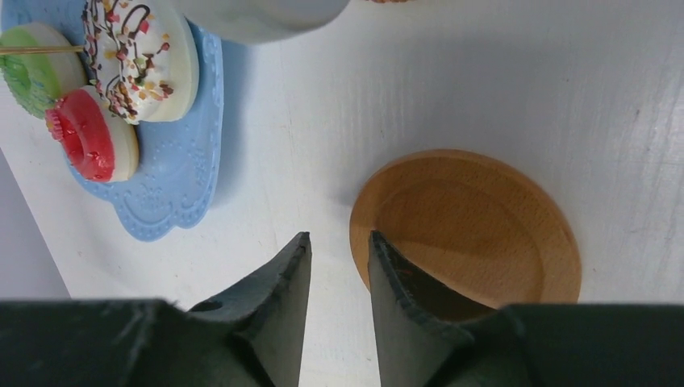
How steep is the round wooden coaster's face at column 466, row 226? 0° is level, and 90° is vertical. 1°
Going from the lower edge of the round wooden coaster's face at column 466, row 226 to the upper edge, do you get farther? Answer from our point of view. no
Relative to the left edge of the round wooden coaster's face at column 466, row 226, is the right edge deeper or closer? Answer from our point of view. closer
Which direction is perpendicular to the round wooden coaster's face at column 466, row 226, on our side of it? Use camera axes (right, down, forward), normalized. (-0.57, 0.33, -0.75)
